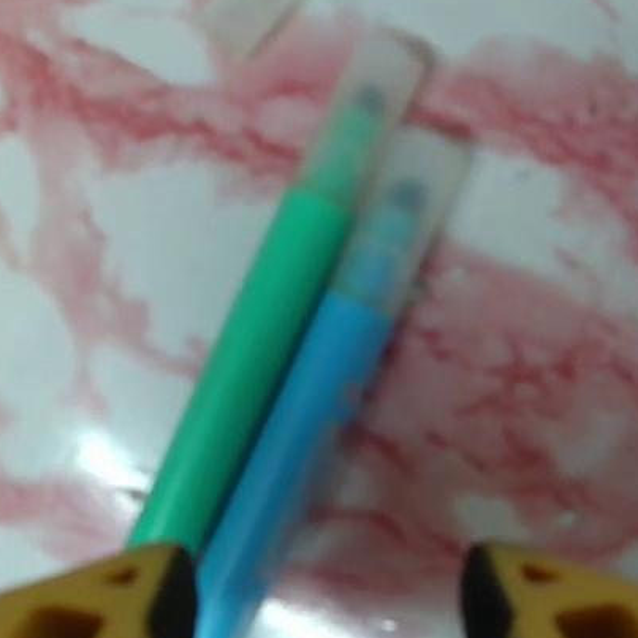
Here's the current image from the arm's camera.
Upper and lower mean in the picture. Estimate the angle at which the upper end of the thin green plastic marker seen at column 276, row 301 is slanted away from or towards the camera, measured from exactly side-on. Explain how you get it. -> Ends: upper column 403, row 42; lower column 155, row 558
Axis, lower to upper (right, down, forward): x=0.43, y=-0.90, z=-0.01
Result: 1° towards
